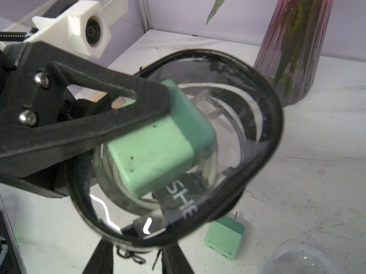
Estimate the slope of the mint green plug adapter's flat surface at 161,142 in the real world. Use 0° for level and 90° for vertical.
18 degrees

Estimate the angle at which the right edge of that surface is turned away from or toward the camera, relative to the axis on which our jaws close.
7 degrees toward

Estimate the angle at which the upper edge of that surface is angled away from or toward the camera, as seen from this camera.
21 degrees away

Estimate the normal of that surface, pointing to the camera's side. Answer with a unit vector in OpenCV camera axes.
x=0.11, y=-0.38, z=-0.92

